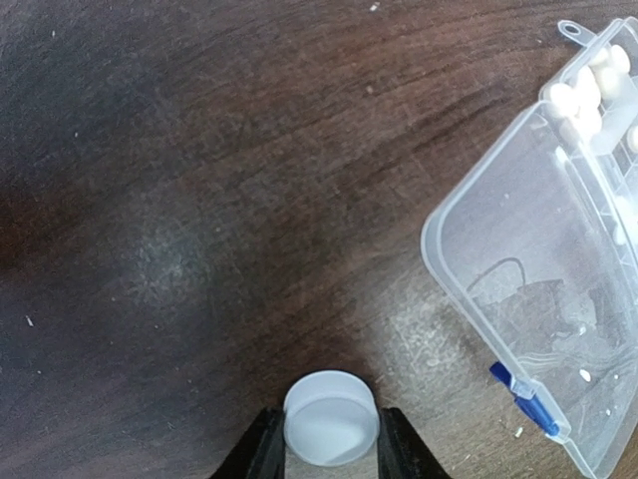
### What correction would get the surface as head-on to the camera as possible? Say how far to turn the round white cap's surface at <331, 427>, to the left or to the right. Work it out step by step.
Normal (right, down, forward): x=0.03, y=0.03, z=-1.00
Result: turn it 4° to the left

